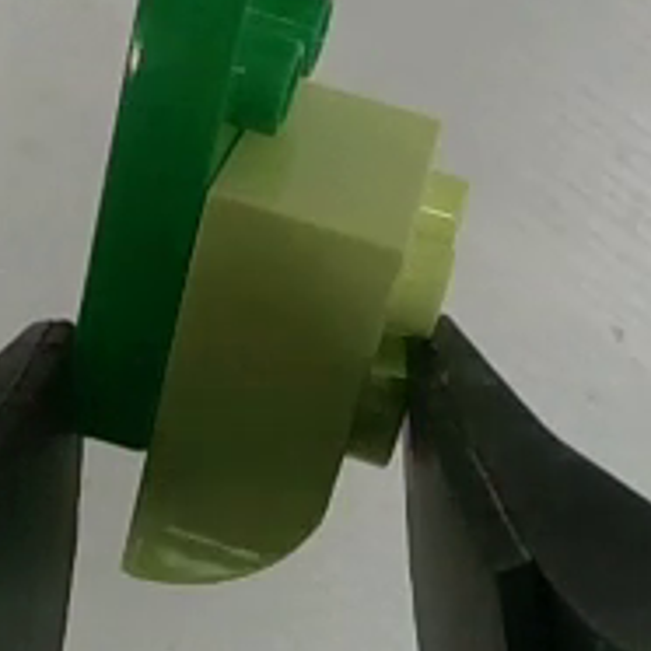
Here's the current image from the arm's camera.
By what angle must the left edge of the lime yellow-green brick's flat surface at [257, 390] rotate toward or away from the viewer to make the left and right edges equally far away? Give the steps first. Normal (right, down, forward): (-0.12, 0.44, -0.89)
Result: turn it toward the viewer by 11 degrees
